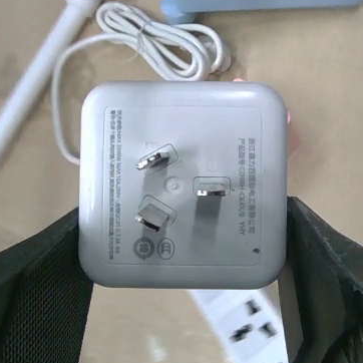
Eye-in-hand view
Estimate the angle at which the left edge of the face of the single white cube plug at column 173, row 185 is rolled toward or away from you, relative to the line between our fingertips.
Away from me by 1 degree.
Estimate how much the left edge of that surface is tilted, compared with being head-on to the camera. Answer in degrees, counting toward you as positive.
-6
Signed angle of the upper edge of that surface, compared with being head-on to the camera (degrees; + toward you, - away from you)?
1
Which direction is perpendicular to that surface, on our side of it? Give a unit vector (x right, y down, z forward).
(-0.08, 0.01, -1.00)
